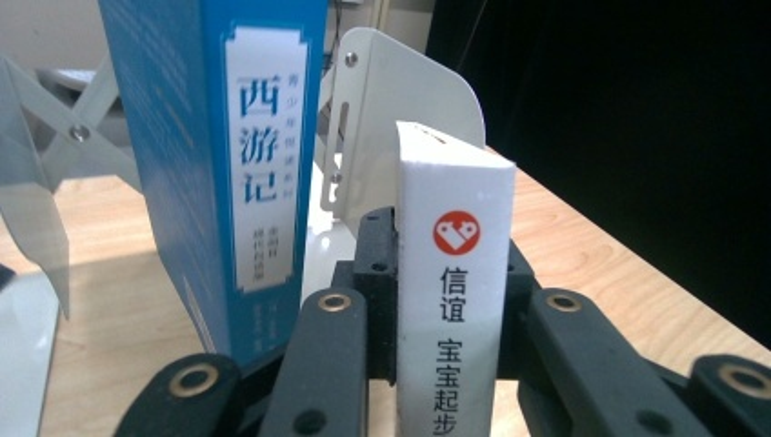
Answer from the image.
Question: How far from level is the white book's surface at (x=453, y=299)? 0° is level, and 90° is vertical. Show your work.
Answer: Normal (right, down, forward): [-0.04, 0.28, -0.96]
Up: [0.19, -0.79, -0.58]
Result: 71°

